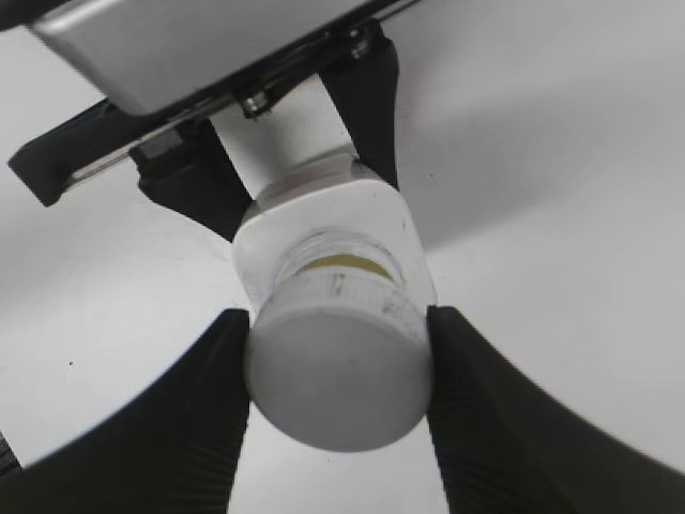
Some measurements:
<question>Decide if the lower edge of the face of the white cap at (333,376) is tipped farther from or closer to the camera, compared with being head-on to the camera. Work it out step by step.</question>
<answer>Normal (right, down, forward): (-0.11, 0.32, -0.94)
Result: farther</answer>
